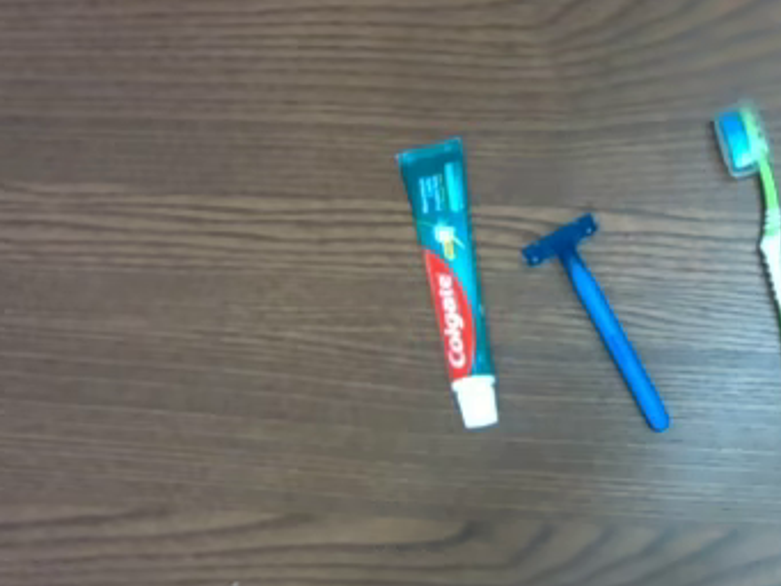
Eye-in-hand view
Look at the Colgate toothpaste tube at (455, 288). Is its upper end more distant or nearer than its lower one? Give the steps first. Ends: upper (428, 140); lower (480, 427)
Axis, lower to upper (right, down, forward): [-0.13, -0.93, 0.33]
Result: More distant.
